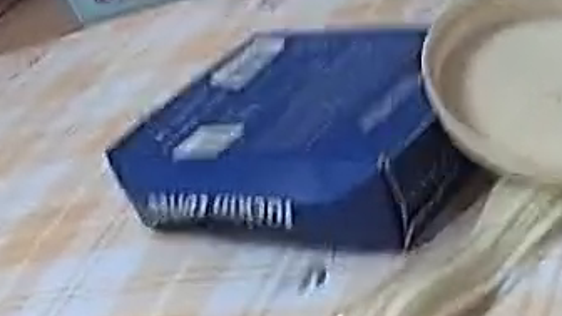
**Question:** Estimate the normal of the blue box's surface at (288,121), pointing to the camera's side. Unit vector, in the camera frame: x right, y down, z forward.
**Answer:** x=-0.37, y=-0.83, z=-0.41

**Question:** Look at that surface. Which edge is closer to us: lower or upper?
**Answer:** Lower

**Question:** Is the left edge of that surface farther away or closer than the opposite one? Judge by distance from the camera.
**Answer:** Farther away

